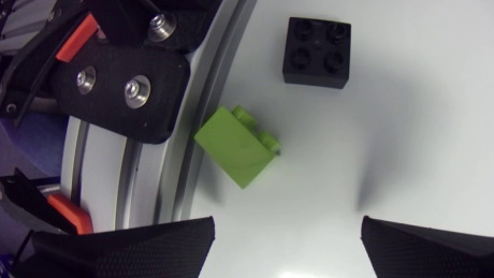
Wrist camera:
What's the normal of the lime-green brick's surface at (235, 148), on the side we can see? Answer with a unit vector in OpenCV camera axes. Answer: (-0.21, -0.06, -0.97)
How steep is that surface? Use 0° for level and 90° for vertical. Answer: 0°.
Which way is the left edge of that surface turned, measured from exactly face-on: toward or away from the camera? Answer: Away from the camera.
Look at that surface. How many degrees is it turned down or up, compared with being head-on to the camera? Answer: 1° up.
